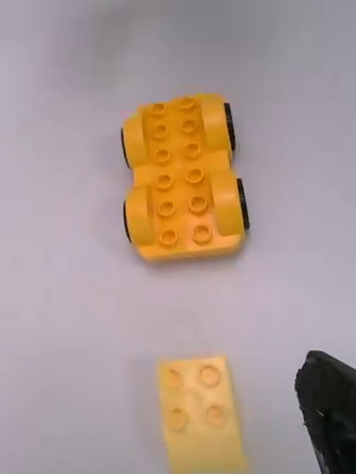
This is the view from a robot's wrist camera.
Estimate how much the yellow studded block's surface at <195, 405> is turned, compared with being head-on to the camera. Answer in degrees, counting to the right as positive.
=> -6
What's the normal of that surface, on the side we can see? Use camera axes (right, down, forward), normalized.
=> [-0.14, -0.33, -0.93]
